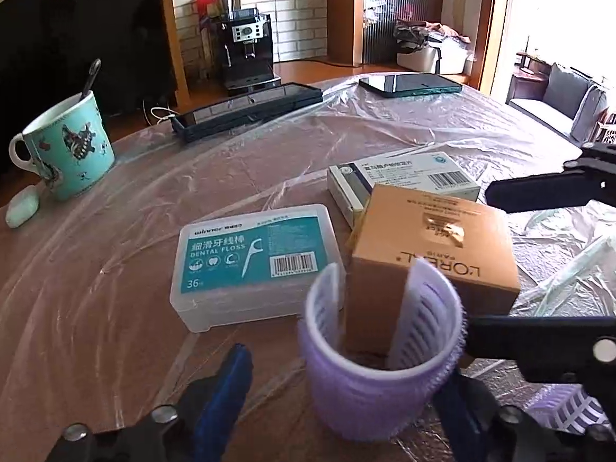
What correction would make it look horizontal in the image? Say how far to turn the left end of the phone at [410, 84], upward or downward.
turn it upward by 1 degree
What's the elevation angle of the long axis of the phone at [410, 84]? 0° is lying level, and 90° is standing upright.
1 degree
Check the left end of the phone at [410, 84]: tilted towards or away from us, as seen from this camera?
towards us
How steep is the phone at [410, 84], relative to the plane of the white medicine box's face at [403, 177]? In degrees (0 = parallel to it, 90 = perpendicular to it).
0 degrees
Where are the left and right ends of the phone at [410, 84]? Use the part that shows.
[359, 87] and [462, 85]
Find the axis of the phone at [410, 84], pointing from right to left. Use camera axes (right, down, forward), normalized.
x=-0.96, y=0.24, z=-0.17
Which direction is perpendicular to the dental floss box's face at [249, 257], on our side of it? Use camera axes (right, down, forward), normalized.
x=-0.05, y=-0.72, z=-0.69
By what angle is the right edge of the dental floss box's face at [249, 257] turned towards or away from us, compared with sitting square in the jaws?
0 degrees
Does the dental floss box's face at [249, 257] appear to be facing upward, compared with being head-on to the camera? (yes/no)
yes
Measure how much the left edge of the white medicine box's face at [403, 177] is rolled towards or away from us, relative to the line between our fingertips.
away from us by 2 degrees
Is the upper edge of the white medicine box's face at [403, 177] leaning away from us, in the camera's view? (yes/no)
yes
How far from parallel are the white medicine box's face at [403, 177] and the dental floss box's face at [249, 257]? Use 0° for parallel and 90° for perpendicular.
2 degrees
